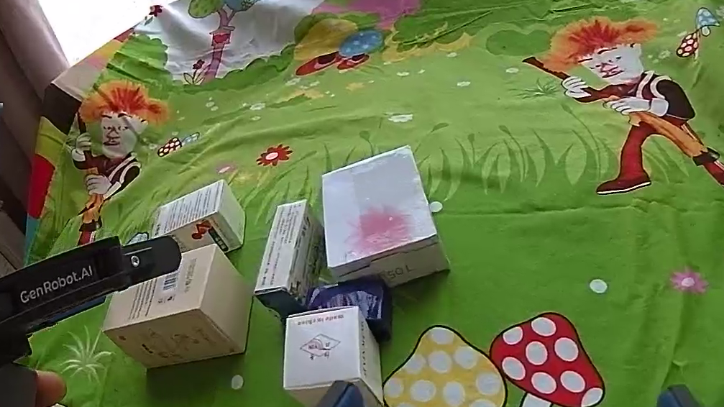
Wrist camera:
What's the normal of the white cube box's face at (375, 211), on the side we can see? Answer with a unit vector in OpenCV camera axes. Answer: (-0.30, -0.69, -0.65)
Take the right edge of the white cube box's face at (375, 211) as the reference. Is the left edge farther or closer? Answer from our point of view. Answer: Farther
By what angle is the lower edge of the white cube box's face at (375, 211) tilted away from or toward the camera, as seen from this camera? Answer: Toward the camera by 45°
